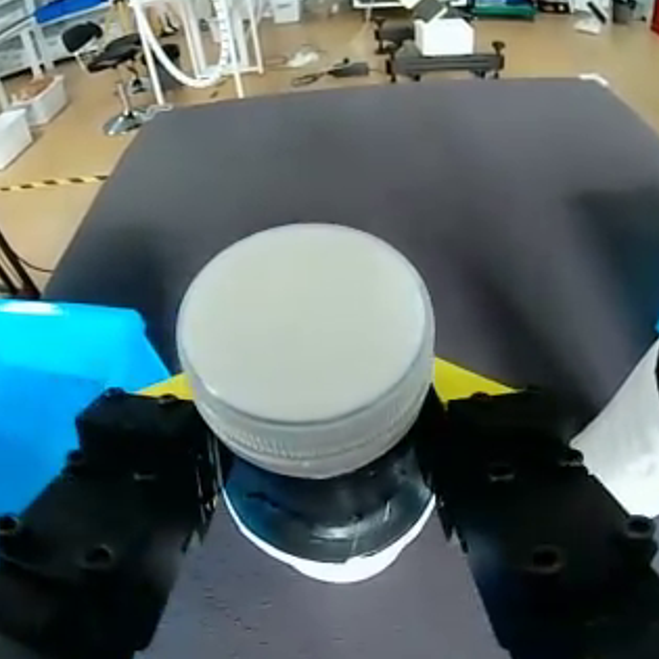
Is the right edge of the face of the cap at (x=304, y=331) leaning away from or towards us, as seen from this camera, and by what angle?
5 deg towards
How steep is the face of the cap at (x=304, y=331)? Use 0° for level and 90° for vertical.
11 deg
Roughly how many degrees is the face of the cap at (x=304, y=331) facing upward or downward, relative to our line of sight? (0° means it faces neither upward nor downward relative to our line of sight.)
25 deg up
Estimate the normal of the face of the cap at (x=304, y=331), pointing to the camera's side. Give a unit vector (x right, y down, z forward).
(-0.04, -0.43, -0.90)
